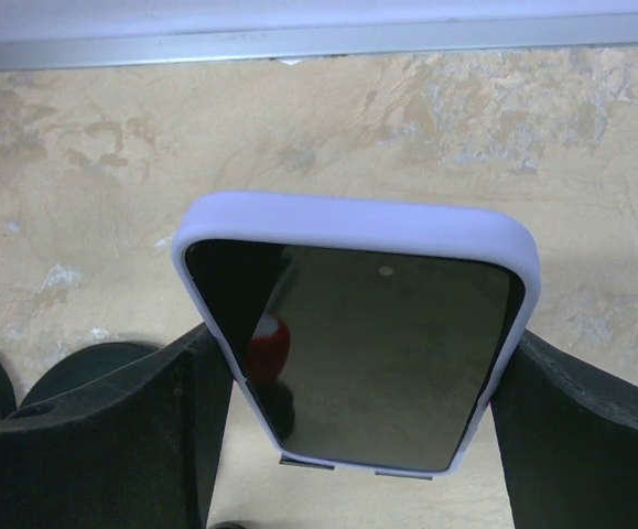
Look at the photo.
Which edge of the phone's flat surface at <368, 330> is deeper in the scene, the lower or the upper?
lower
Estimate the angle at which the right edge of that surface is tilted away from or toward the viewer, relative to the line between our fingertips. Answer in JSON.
{"direction": "toward", "degrees": 6}
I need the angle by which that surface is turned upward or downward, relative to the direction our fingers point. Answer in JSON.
{"direction": "down", "degrees": 1}
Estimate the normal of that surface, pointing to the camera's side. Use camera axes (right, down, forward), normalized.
[-0.16, 0.77, -0.61]
